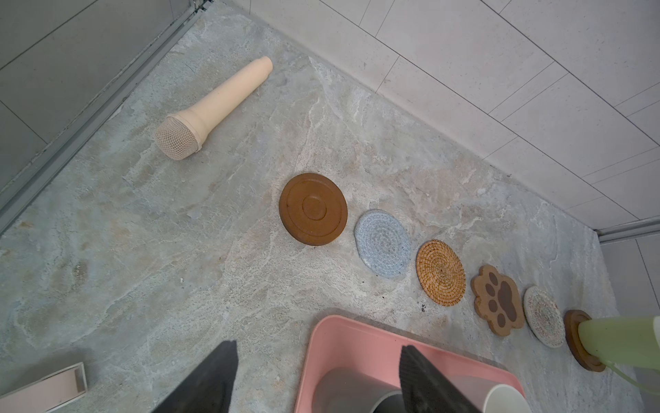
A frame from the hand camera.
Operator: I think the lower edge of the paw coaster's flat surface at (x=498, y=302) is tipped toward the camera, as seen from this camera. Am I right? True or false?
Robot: True
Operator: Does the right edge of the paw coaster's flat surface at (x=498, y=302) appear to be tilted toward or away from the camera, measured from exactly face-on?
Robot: Away
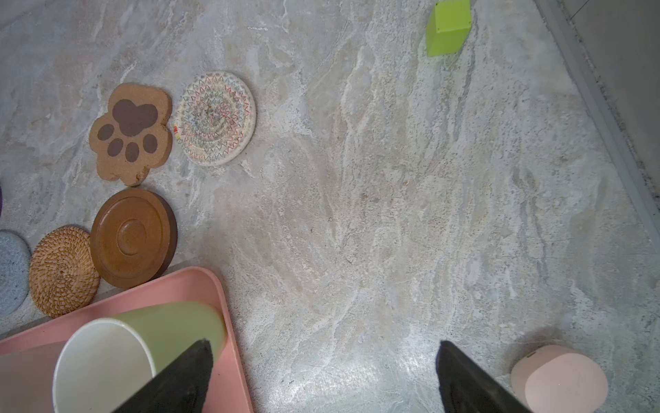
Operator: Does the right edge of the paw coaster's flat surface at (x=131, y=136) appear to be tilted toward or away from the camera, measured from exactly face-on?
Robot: Toward
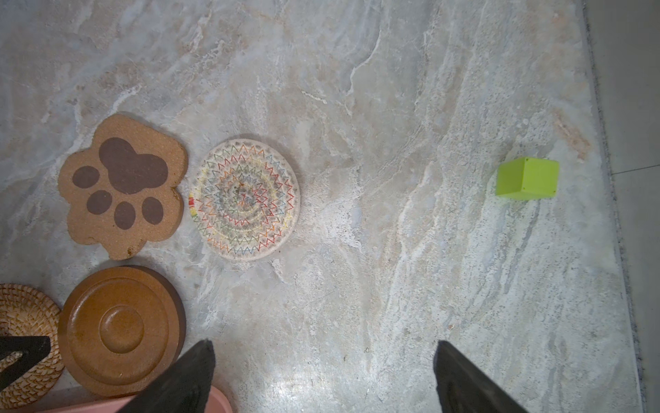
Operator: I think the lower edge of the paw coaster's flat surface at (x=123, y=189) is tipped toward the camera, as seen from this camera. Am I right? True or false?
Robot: True
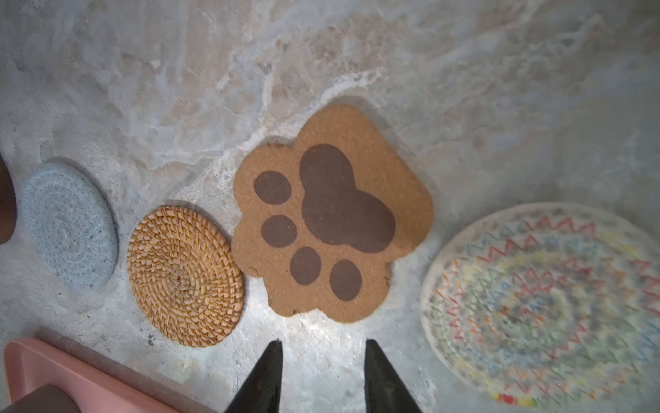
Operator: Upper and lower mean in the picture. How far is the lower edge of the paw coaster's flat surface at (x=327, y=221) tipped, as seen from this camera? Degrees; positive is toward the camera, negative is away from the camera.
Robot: -11
